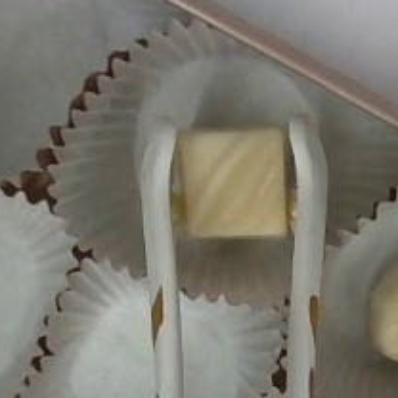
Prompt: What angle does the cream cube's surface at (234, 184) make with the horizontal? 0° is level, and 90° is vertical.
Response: 7 degrees

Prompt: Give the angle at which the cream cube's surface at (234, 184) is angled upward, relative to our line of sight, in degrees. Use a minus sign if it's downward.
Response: 0

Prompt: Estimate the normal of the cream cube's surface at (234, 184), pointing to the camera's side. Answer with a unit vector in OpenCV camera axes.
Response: [-0.03, 0.01, -1.00]

